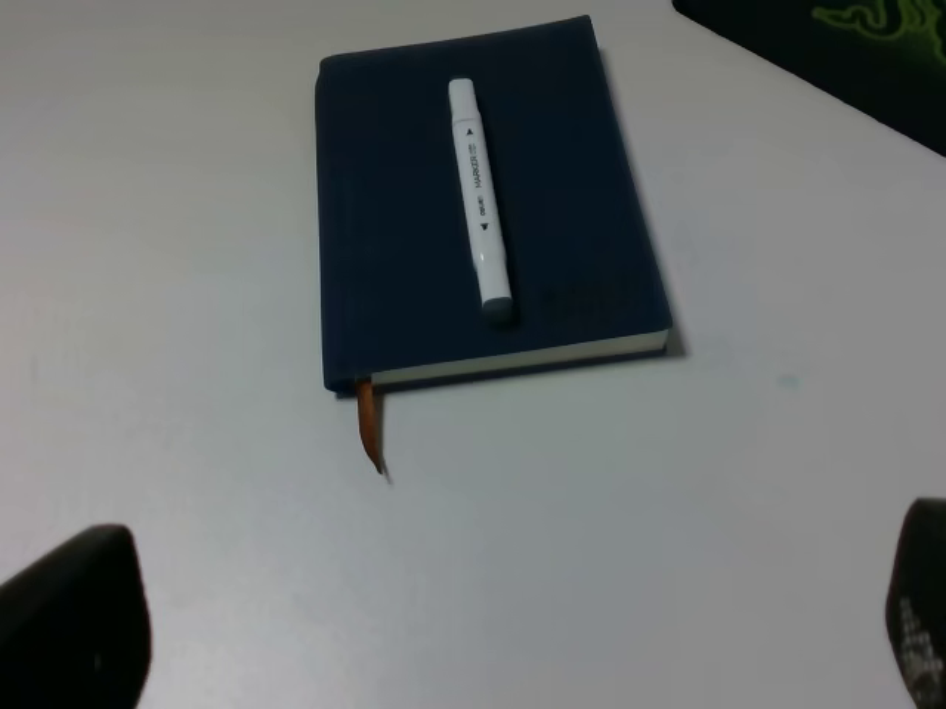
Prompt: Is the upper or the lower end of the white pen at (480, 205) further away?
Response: upper

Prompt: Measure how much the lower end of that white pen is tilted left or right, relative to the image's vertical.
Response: right by 9°

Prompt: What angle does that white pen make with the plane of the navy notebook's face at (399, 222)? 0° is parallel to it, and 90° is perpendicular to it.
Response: 1°

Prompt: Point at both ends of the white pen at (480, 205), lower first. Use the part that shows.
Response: (500, 324) and (459, 78)

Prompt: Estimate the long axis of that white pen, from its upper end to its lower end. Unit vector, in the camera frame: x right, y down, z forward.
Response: x=0.12, y=0.82, z=-0.56

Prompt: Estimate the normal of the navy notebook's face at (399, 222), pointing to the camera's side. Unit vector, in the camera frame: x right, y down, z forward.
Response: x=-0.07, y=-0.54, z=-0.84

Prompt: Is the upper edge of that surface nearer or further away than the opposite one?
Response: further away

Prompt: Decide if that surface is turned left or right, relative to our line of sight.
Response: left

